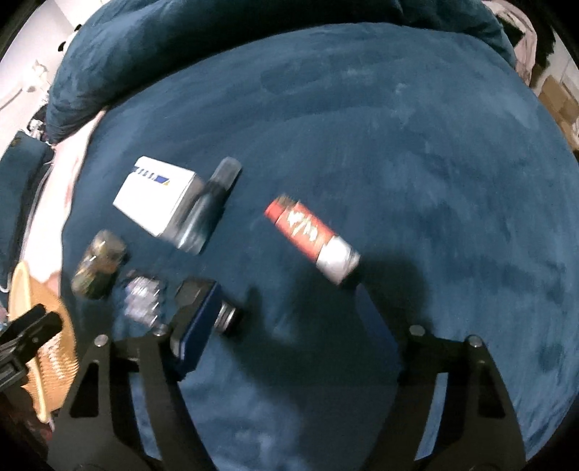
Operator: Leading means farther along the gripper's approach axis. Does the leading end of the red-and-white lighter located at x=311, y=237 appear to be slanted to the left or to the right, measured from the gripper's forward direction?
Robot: left
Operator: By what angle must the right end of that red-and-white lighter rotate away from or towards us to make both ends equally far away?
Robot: turn it 19° away from us
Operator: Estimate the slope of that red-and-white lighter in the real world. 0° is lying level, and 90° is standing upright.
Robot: 1°
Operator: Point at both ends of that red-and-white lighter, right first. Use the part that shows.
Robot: x=349, y=274 and x=273, y=201
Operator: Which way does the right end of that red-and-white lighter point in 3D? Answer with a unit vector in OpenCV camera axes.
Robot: [0.65, 0.66, -0.38]
